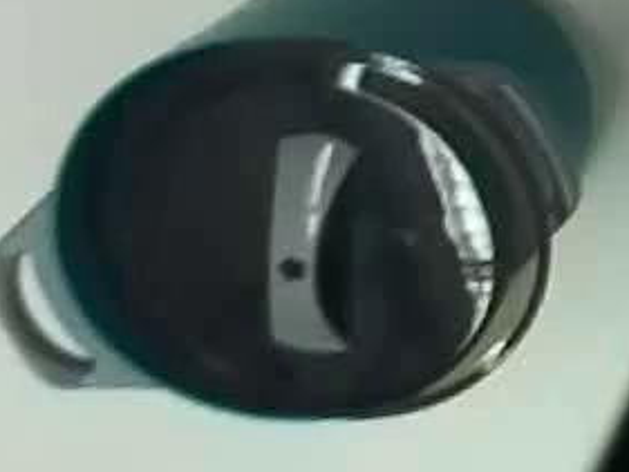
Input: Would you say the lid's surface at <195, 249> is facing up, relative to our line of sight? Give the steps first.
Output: Normal (right, down, forward): x=-0.50, y=0.45, z=-0.73
Result: no
